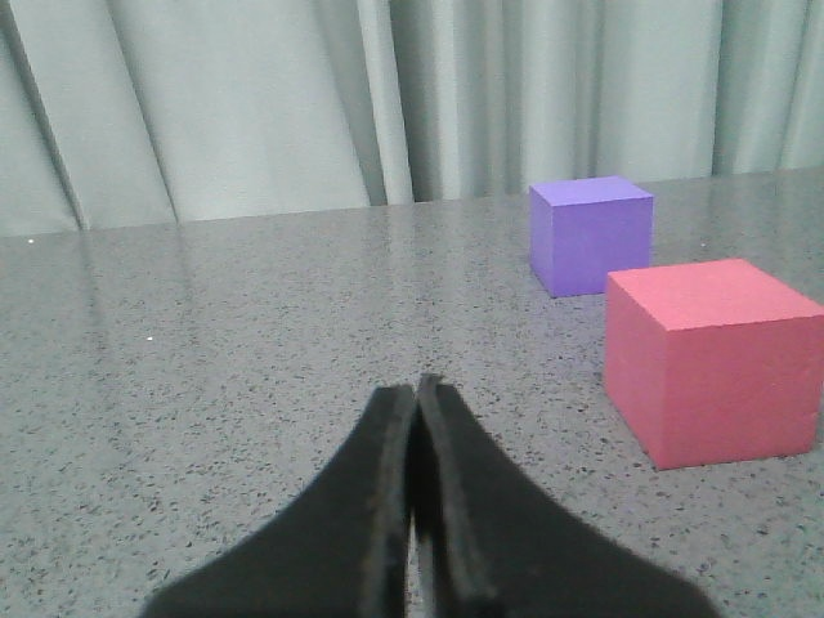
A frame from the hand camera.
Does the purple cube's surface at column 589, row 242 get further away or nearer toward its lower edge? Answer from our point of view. further away
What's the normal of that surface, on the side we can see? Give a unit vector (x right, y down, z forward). [0.04, 0.41, -0.91]
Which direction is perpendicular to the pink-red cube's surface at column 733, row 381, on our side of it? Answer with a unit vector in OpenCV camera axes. [0.05, 0.40, -0.92]
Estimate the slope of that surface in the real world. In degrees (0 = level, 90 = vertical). 90°
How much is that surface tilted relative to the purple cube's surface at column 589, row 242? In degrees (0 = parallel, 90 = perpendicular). 1°
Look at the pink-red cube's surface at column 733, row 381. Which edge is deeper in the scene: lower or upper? the lower edge
